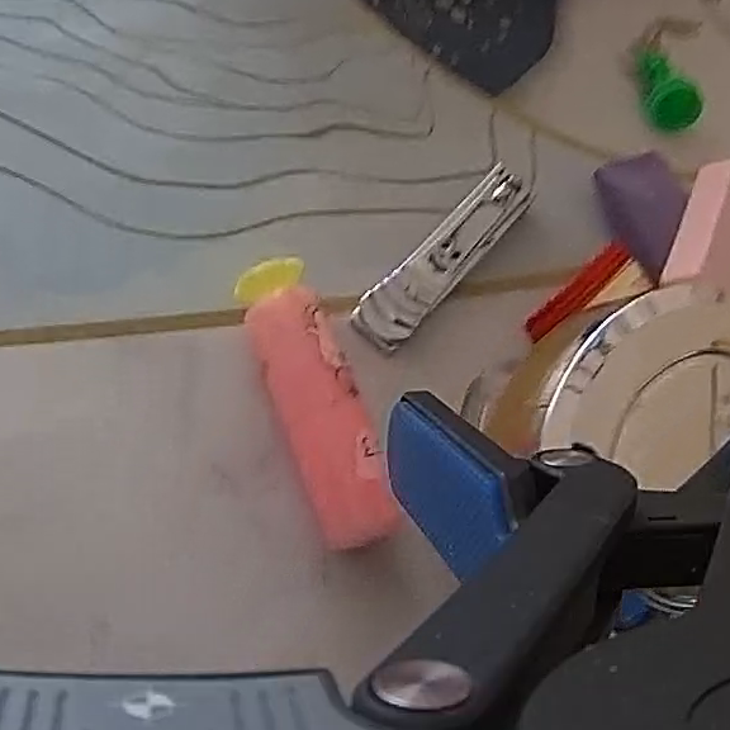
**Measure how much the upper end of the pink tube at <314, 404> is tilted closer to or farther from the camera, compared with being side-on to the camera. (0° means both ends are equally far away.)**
farther by 14 deg

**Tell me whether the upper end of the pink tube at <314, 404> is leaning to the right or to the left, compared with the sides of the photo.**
left

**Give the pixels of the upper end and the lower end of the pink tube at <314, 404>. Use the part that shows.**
<256, 264> and <371, 544>

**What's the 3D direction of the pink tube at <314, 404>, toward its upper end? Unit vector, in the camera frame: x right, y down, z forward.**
[-0.39, -0.88, 0.26]

